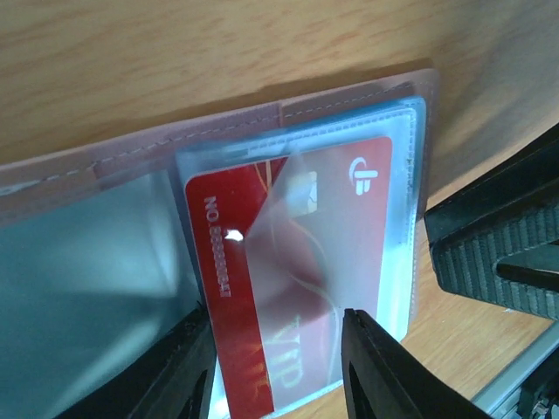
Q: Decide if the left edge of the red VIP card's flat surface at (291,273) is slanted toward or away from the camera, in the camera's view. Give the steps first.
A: Normal (right, down, forward): (0.44, 0.34, -0.83)
Result: toward
